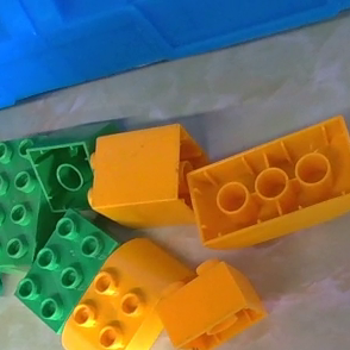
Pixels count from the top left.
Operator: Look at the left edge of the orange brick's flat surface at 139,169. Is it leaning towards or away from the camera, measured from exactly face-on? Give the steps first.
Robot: Normal (right, down, forward): x=-0.41, y=-0.37, z=-0.84
Result: Away.
